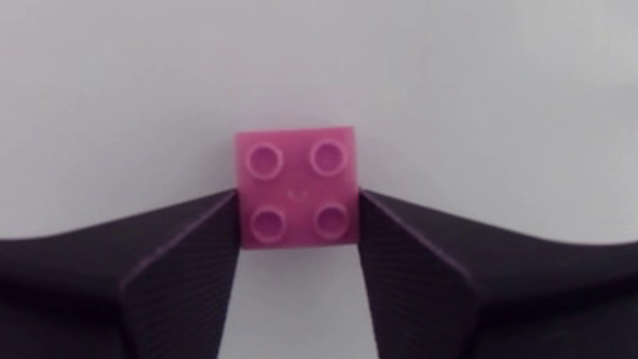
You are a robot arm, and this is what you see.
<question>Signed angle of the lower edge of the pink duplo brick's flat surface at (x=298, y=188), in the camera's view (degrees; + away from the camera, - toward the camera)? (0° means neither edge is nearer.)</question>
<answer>6</answer>
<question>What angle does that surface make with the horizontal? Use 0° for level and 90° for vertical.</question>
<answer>0 degrees</answer>
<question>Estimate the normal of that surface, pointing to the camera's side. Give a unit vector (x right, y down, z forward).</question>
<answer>x=0.05, y=0.09, z=-1.00</answer>
